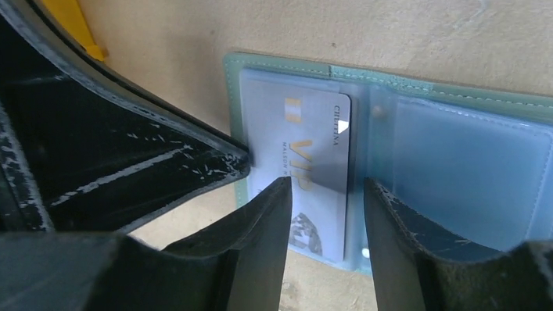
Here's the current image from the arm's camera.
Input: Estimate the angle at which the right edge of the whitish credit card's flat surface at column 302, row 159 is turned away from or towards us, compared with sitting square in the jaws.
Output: 27° towards us.
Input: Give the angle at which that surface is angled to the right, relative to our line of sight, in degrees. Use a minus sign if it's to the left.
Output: -34
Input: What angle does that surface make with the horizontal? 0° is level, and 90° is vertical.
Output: 2°.
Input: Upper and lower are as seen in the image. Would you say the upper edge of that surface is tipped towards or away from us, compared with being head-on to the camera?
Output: Towards us.
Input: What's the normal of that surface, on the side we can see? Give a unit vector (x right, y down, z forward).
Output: (-0.58, 0.38, -0.72)
